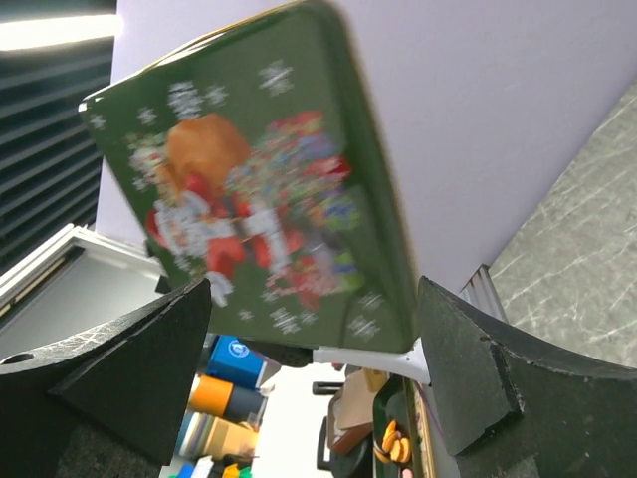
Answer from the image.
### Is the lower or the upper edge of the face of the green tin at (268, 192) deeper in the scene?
lower

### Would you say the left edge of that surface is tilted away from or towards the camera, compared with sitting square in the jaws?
away

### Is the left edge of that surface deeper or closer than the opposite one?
deeper

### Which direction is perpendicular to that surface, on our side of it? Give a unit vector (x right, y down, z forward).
x=-0.45, y=0.47, z=-0.76

